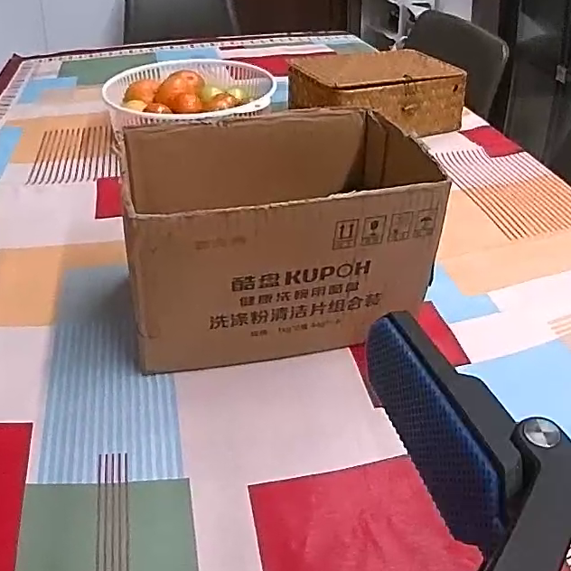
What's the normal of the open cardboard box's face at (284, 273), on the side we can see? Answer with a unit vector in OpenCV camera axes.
x=0.25, y=0.64, z=-0.72
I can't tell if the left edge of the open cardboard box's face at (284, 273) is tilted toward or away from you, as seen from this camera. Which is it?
toward me
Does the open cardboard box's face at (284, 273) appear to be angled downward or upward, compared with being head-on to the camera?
downward
